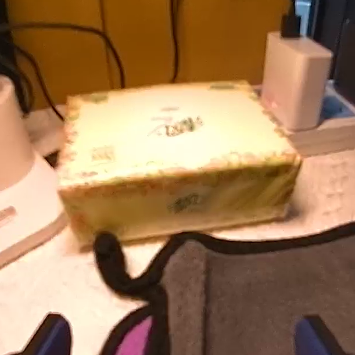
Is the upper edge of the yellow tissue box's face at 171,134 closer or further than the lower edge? Further
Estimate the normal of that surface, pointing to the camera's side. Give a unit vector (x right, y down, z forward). [0.01, -0.72, -0.70]
